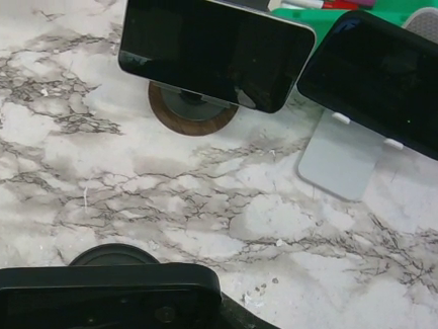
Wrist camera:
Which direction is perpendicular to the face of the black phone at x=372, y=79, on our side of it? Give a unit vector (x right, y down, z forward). x=-0.32, y=0.62, z=-0.72
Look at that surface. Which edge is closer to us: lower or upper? The upper edge
